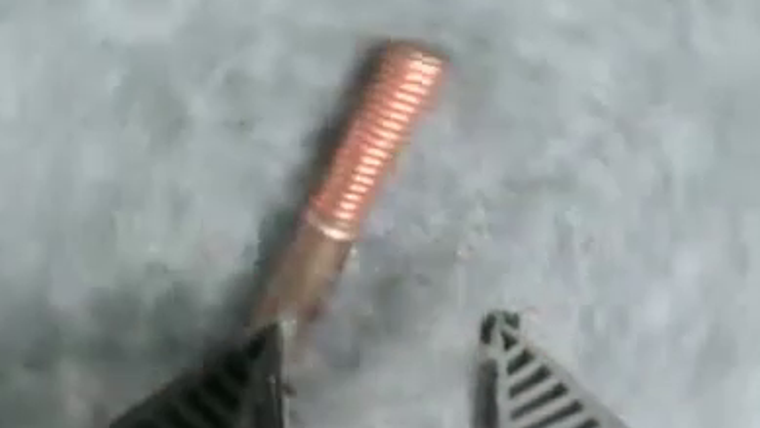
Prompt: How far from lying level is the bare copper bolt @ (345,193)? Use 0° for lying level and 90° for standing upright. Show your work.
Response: Ends: upper (418,44); lower (273,340)
Axis, lower to upper (right, down, forward): (0.43, -0.85, -0.31)
Up: (0.00, 0.36, -0.93)
Result: 1 degree

